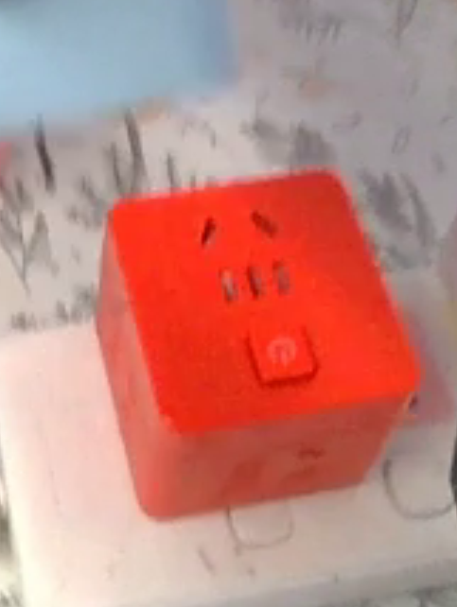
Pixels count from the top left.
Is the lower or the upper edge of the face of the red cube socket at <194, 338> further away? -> The upper edge.
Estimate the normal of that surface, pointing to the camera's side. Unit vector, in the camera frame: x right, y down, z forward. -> (0.13, -0.44, -0.89)
